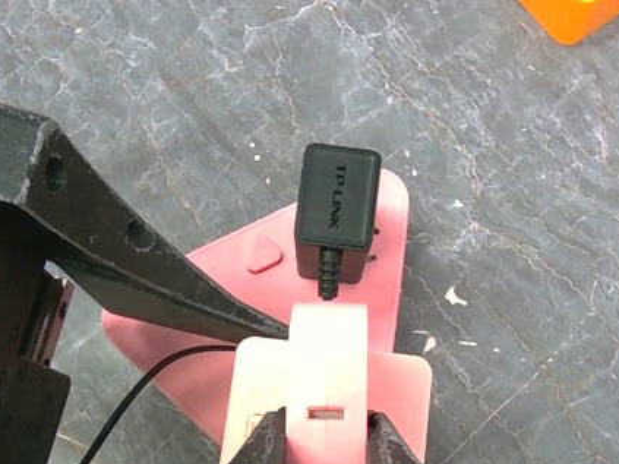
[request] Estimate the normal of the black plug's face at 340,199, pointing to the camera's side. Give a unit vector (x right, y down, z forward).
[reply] [0.03, -0.31, -0.95]
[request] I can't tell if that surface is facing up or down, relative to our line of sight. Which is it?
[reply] Up
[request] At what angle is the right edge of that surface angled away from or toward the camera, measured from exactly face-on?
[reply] 5 degrees away from the camera
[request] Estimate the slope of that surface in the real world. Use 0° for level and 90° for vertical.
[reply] 7 degrees
